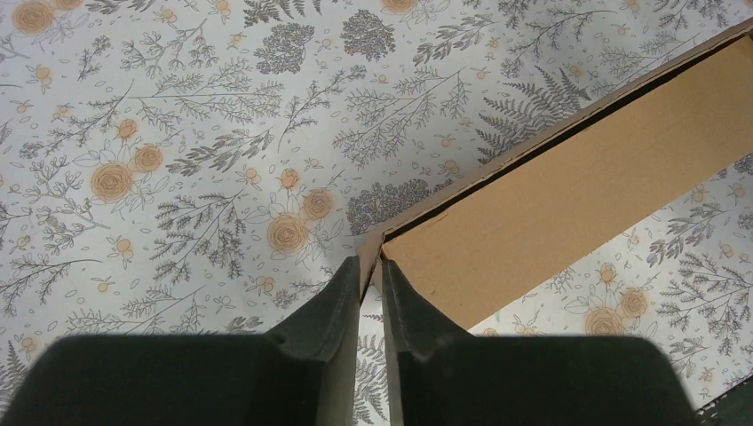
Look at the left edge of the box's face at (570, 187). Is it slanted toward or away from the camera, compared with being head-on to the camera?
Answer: Toward.
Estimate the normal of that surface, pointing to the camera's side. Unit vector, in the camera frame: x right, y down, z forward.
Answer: x=0.14, y=-0.03, z=-0.99
